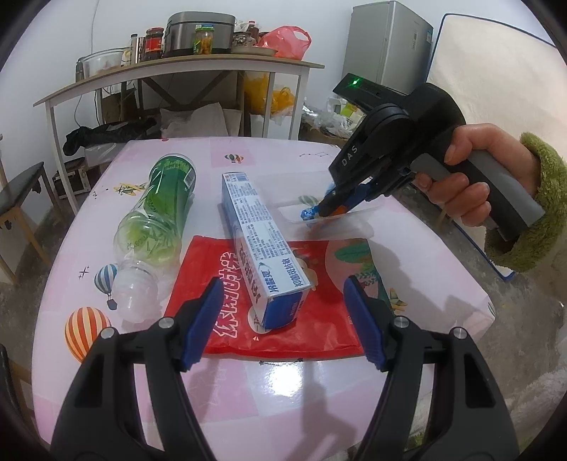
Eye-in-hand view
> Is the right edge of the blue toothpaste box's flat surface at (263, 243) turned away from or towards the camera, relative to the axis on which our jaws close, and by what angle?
6 deg away
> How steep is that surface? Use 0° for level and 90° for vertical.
2 deg
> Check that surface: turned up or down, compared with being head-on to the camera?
up
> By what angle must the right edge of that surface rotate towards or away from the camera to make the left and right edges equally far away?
turn it 4 deg towards the camera
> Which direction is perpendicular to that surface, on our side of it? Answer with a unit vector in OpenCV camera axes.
(0.11, -0.77, -0.62)
